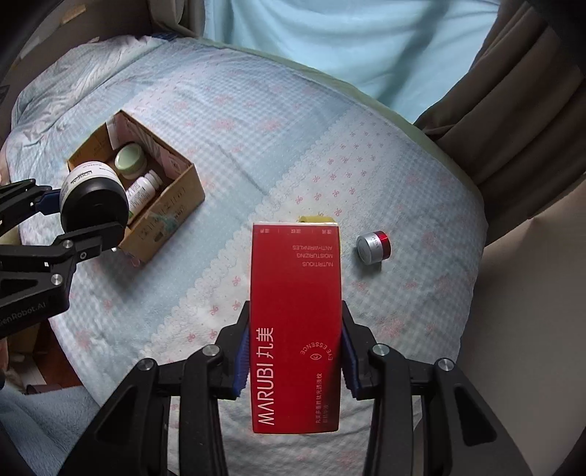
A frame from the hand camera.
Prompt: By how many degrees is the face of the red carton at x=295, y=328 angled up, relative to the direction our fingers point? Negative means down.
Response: 29

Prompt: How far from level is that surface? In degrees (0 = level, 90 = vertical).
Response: 6°.

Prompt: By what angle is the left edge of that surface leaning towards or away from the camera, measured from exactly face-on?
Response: Towards by 3°.

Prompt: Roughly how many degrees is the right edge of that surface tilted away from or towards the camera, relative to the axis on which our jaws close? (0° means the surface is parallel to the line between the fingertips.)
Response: Away by 2°.

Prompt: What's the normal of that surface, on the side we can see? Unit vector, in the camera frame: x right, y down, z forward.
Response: x=0.04, y=-0.29, z=-0.95

